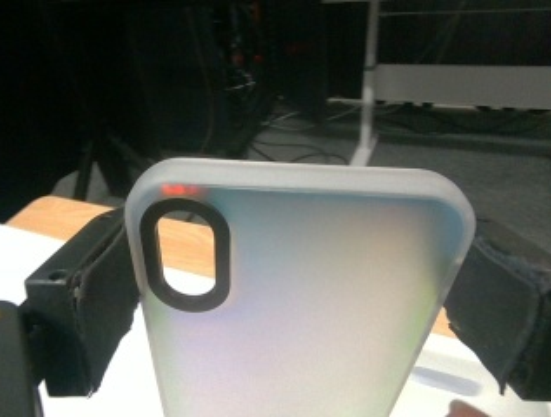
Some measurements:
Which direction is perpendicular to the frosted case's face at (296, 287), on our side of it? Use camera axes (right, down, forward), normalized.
x=0.03, y=0.47, z=-0.88
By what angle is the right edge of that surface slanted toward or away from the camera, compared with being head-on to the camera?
5° away
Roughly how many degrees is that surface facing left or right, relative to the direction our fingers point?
2° left
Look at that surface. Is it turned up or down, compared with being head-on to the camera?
Down
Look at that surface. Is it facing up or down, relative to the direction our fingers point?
Down
